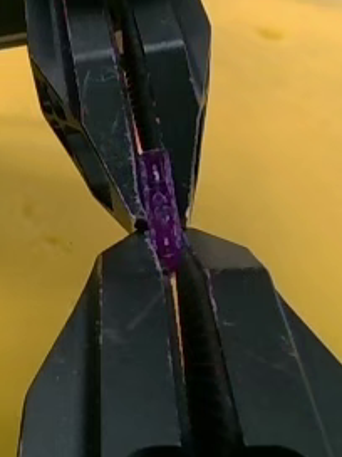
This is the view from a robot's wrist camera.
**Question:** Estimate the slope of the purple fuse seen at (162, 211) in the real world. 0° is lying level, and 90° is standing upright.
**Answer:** 1 deg

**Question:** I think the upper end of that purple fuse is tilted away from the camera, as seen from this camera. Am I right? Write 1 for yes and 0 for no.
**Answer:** 1

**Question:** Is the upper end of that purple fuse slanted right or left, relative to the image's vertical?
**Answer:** left

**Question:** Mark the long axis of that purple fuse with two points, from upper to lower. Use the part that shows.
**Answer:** (150, 150) and (173, 273)

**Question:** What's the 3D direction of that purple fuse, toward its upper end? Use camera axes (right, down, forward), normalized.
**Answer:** x=-0.13, y=-0.72, z=0.69

